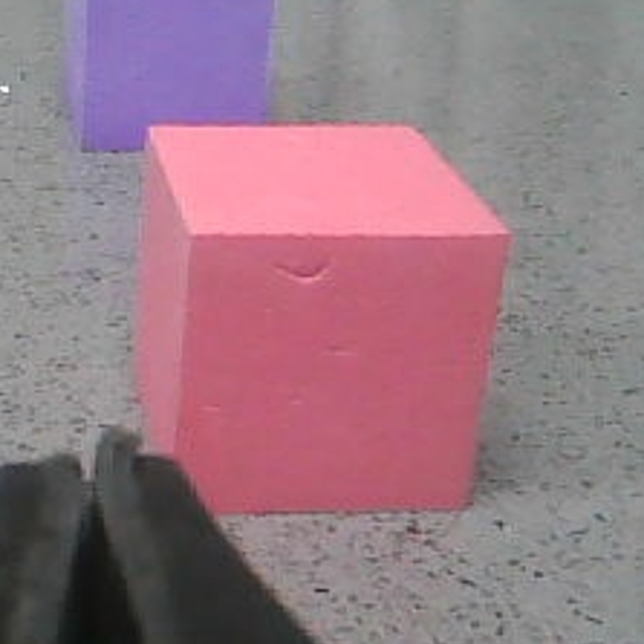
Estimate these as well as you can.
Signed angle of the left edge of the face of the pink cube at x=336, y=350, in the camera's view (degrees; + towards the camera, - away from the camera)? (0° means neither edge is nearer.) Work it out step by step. Normal (right, down, forward): (0.21, 0.47, -0.86)
Result: 14
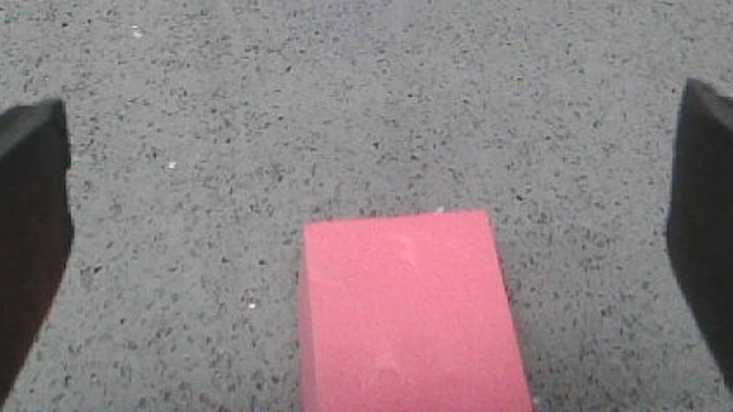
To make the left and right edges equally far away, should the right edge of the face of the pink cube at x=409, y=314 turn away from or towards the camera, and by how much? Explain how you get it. Normal (right, down, forward): (0.08, -0.45, -0.89)
Result: Turn it 8° towards the camera.
